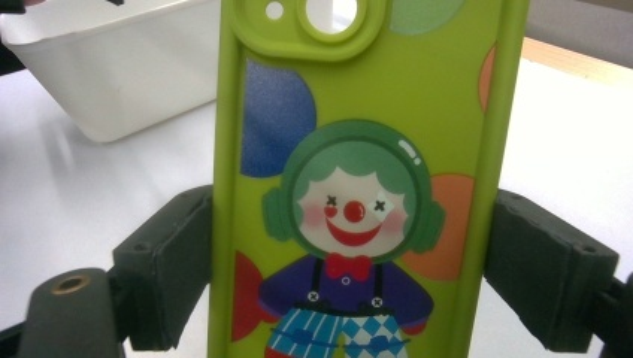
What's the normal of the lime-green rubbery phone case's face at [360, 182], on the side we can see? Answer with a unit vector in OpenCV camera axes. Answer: x=-0.02, y=0.20, z=-0.98
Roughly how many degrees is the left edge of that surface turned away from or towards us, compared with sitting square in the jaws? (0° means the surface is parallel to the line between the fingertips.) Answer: 2° away
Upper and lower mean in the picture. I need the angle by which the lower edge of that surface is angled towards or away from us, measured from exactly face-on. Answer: 12° away
